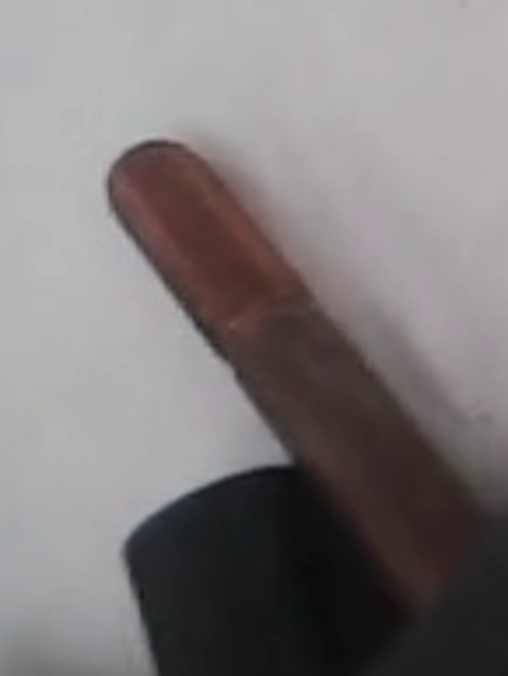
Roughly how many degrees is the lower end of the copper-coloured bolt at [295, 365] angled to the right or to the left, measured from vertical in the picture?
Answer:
right by 37°
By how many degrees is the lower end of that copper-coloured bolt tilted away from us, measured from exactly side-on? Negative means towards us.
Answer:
-36
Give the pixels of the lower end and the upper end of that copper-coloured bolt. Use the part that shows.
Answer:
[454, 577] and [133, 148]
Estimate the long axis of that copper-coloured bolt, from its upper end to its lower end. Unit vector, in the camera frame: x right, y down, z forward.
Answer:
[0.47, 0.66, -0.59]
